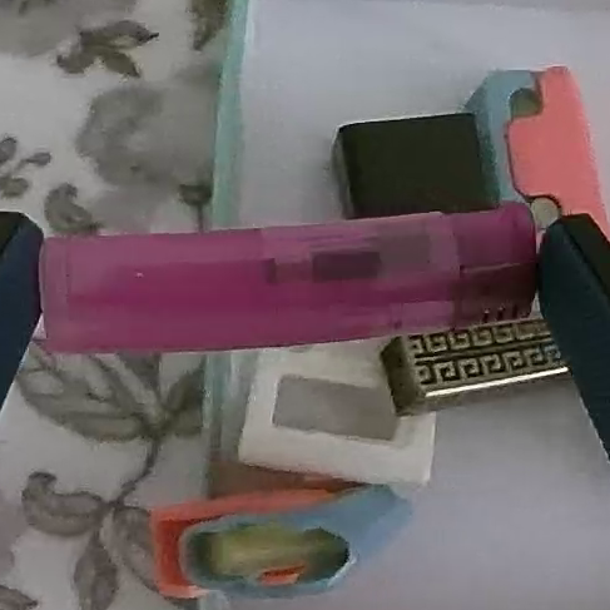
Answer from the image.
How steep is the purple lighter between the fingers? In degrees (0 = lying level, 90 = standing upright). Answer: 3 deg.
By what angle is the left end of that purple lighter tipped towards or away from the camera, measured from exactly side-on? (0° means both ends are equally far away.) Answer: 0 deg.
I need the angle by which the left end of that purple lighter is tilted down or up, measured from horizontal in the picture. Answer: Down by 6 deg.
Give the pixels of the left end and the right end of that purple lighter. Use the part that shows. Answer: [41, 302] and [538, 252]
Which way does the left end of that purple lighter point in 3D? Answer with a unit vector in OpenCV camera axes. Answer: (-0.99, 0.11, -0.02)
